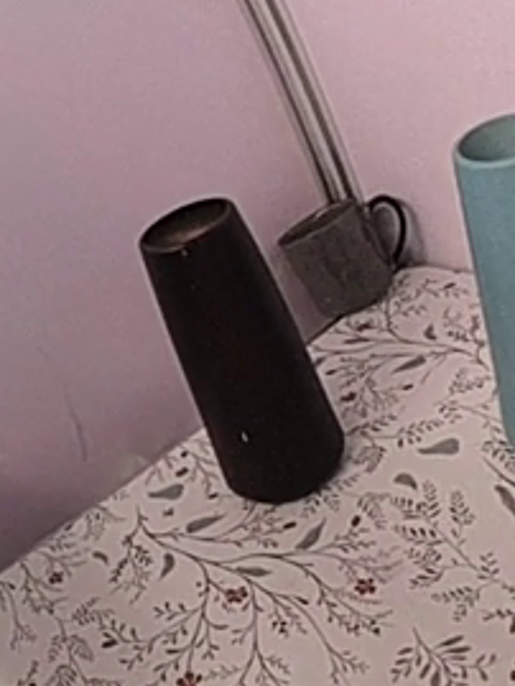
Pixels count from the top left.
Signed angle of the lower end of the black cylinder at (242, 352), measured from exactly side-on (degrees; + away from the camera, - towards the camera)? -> 27
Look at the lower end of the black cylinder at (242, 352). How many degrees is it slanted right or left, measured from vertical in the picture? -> Right by 22 degrees.
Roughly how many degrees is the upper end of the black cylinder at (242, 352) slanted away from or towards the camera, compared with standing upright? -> Away by 2 degrees.
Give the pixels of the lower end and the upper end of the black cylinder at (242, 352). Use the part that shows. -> (296, 498) and (182, 208)
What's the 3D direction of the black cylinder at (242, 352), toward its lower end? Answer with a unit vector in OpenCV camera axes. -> [0.33, 0.84, 0.43]
